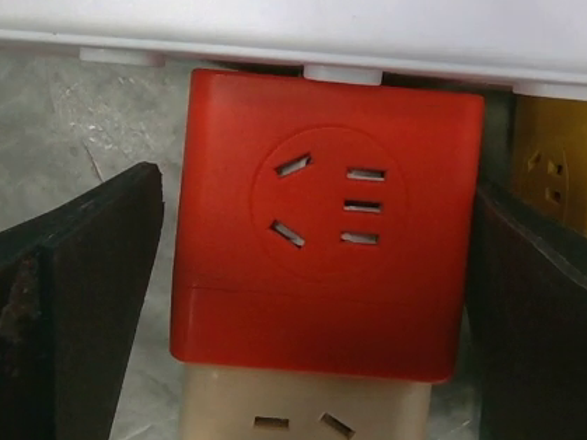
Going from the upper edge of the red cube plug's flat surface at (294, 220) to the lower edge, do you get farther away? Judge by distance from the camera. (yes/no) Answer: yes
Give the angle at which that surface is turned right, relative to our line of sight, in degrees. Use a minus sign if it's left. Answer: -3
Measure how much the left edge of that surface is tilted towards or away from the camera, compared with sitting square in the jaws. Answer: 1° towards the camera
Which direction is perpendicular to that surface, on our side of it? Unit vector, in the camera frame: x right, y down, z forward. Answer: (-0.05, 0.26, -0.96)
